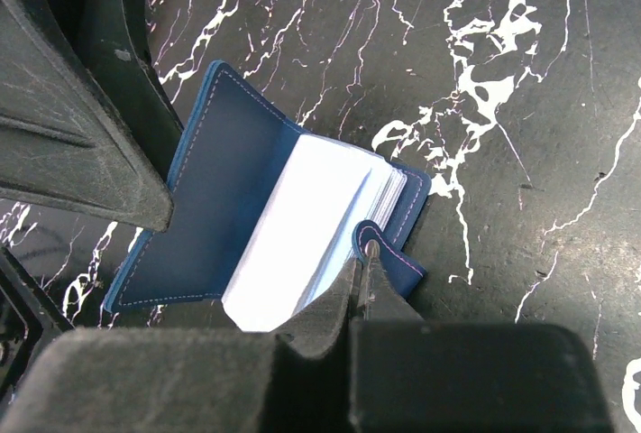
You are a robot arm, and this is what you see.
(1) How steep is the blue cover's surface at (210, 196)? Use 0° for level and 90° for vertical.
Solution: 85°
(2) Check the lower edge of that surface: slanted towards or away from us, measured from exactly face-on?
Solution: away
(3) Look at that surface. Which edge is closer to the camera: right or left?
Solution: left
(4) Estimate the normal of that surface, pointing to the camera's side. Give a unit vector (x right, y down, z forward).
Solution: [0.75, 0.40, -0.53]
